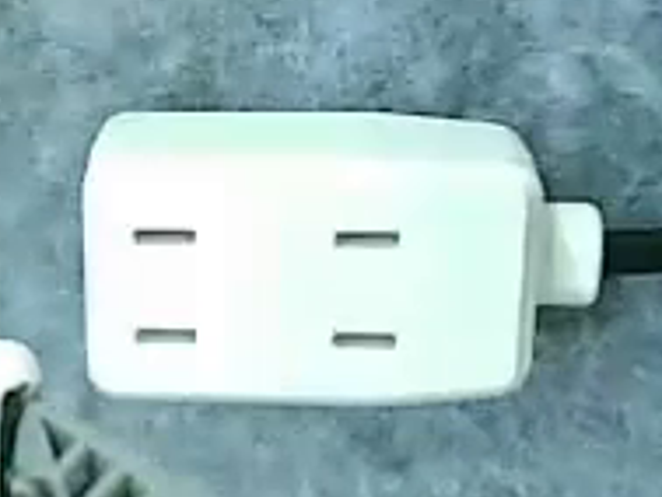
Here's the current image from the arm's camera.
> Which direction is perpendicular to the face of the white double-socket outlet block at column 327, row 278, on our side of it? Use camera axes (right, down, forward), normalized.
x=-0.02, y=0.20, z=-0.98
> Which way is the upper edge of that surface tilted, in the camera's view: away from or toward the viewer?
Toward.
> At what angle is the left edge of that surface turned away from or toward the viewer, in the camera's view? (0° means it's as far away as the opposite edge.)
Away by 1°.
